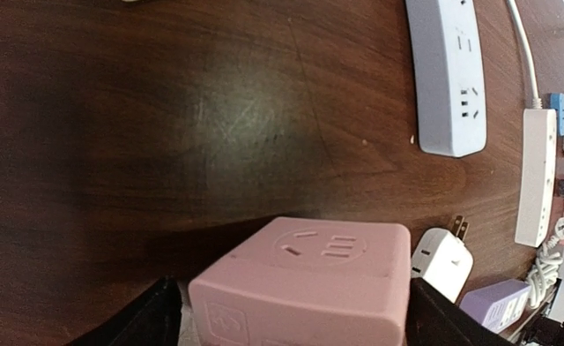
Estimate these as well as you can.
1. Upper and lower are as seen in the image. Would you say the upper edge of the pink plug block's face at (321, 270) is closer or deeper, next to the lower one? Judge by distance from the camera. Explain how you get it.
Normal (right, down, forward): x=-0.03, y=-0.97, z=-0.25
Result: deeper
